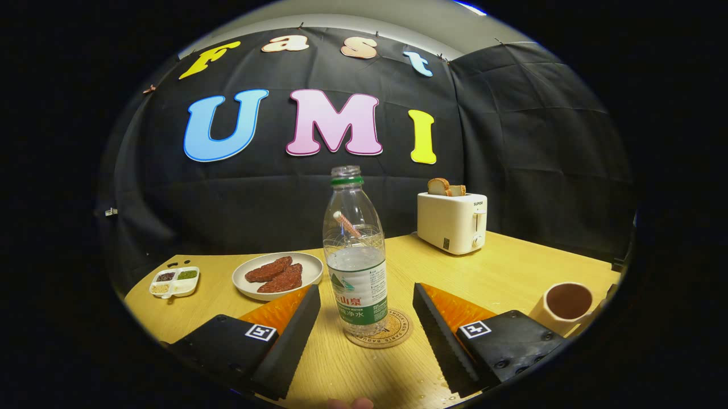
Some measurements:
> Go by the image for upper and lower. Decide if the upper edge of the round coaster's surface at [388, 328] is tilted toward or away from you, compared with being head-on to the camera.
away
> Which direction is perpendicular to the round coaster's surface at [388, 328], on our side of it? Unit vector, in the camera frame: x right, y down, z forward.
(0.00, -0.97, -0.25)
